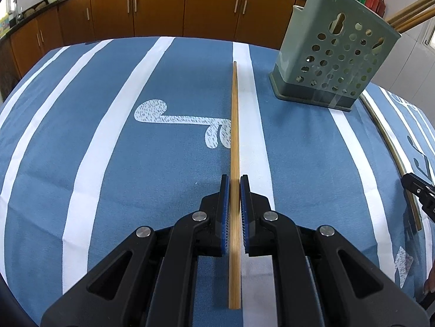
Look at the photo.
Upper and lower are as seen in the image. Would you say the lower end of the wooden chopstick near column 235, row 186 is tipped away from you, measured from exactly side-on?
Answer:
no
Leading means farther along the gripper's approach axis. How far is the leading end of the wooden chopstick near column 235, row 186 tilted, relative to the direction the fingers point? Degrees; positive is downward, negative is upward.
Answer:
-34
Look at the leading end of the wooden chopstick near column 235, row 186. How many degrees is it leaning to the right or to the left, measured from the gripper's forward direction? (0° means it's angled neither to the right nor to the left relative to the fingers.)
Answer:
0°
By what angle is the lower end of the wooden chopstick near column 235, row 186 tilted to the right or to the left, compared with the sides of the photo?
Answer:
0°
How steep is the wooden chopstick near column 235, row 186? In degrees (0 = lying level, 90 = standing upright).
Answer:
1°
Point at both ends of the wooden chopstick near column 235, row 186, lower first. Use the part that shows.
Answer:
column 235, row 309 and column 235, row 61
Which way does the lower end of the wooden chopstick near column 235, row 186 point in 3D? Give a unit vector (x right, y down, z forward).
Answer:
[-0.06, 0.85, -0.52]
